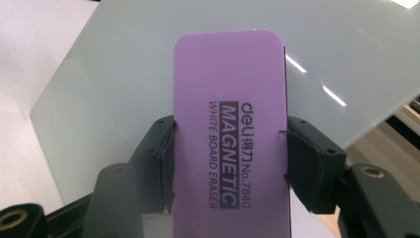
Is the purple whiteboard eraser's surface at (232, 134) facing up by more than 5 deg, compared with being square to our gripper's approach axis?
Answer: yes
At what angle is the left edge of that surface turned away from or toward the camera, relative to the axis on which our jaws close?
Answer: 6 deg away
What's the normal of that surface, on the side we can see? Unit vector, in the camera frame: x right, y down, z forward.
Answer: (-0.10, -0.12, -0.99)
